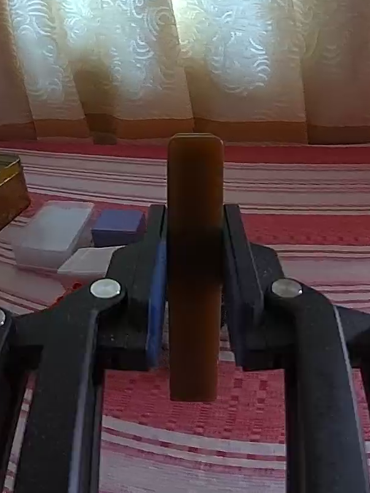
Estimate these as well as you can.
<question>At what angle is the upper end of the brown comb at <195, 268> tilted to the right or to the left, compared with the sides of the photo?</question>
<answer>1° to the right.</answer>
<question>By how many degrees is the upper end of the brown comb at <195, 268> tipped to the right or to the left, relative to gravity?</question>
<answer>5° to the right.</answer>
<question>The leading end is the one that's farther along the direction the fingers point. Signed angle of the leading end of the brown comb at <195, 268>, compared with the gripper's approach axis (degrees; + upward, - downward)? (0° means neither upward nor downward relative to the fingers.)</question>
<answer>70</answer>
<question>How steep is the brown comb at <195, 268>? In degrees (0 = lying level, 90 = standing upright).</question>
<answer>68°.</answer>
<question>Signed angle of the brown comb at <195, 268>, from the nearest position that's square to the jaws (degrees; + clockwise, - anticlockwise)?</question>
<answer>0</answer>
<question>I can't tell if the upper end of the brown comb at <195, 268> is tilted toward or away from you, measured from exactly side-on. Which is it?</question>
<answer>Toward me.</answer>
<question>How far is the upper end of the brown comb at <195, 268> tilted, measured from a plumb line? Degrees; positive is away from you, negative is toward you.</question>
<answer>22</answer>
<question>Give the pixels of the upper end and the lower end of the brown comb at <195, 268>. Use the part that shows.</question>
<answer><196, 133> and <192, 402></answer>
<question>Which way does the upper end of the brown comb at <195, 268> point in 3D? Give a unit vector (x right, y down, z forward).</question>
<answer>[0.01, -0.97, -0.25]</answer>
